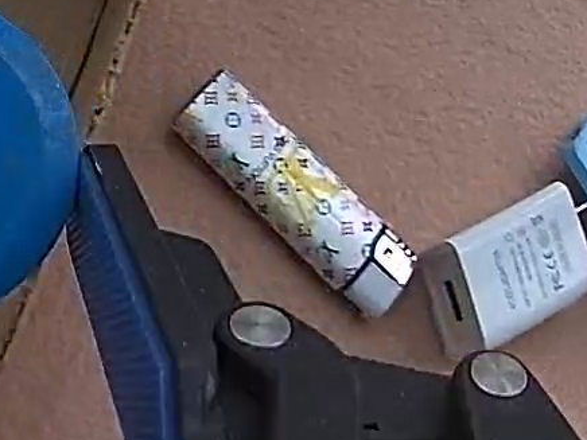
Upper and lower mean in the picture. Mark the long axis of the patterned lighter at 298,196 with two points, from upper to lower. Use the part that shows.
198,92 and 395,300
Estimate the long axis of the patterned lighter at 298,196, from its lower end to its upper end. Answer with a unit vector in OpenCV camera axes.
[-0.69, -0.71, -0.11]
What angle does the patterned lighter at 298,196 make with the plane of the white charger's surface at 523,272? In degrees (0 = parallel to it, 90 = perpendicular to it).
1 degree
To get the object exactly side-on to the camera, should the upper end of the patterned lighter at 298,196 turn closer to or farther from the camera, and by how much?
Turn it farther from the camera by 5 degrees
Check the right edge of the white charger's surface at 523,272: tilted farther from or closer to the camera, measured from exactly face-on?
Farther from the camera
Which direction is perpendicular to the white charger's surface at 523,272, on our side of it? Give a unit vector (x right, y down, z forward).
[0.35, -0.21, -0.91]
